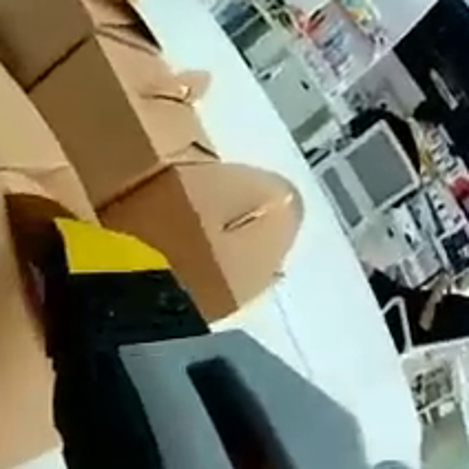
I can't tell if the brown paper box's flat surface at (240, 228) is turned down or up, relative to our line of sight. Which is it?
Up
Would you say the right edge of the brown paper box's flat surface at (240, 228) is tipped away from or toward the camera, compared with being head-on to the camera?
Away
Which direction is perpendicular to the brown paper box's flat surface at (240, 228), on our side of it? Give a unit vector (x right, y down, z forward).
[0.59, -0.34, -0.73]
